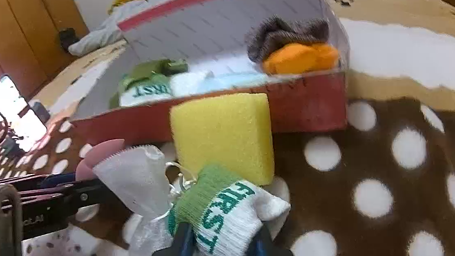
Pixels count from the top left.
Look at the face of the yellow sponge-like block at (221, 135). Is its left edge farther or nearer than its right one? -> Farther.
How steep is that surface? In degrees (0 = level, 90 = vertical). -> 50°.
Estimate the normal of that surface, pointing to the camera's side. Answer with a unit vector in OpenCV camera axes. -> x=-0.45, y=-0.01, z=-0.89
